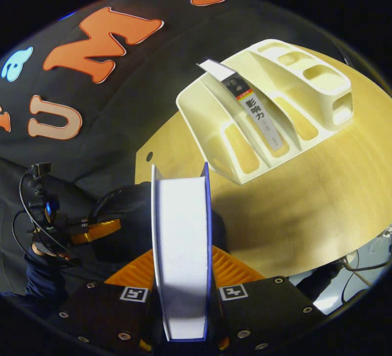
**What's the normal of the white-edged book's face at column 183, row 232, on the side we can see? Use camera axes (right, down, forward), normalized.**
x=0.04, y=-0.31, z=-0.95

